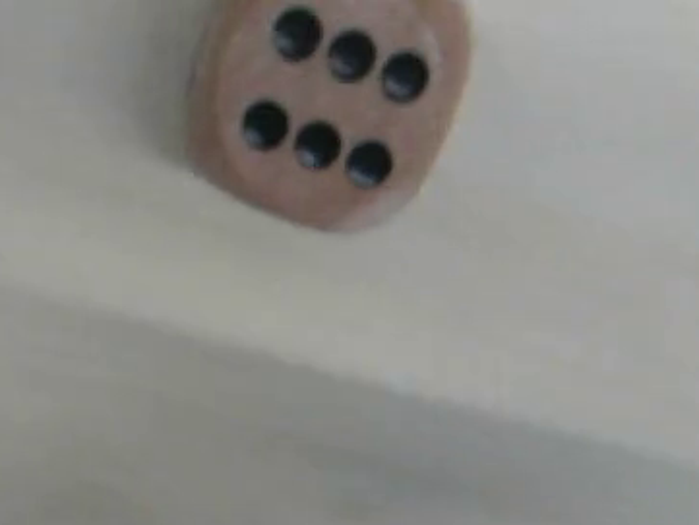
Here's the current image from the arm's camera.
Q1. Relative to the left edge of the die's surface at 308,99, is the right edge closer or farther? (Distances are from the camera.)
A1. farther

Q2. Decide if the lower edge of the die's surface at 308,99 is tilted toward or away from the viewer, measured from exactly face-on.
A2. away from the viewer

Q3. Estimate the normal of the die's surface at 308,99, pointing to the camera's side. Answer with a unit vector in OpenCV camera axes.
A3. [0.19, 0.30, -0.93]

